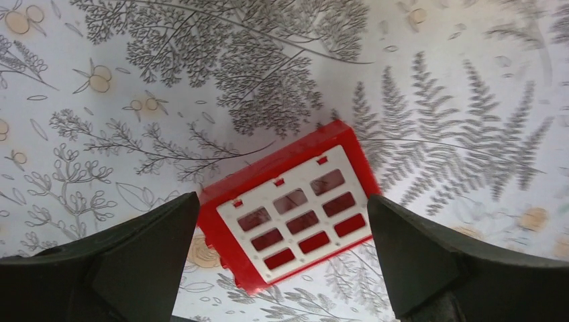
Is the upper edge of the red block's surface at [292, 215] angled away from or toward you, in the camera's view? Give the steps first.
Normal (right, down, forward): [0.04, 0.29, -0.96]
Result: Toward
